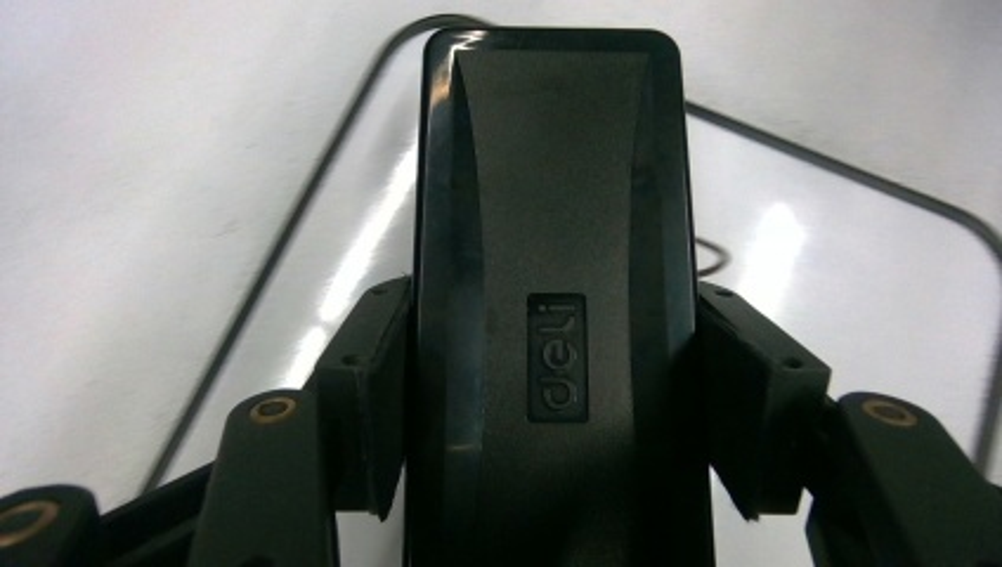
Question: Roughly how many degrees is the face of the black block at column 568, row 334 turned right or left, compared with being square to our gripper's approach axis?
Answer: Right by 2 degrees

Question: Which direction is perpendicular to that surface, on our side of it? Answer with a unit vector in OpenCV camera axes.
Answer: [0.03, -0.19, -0.98]

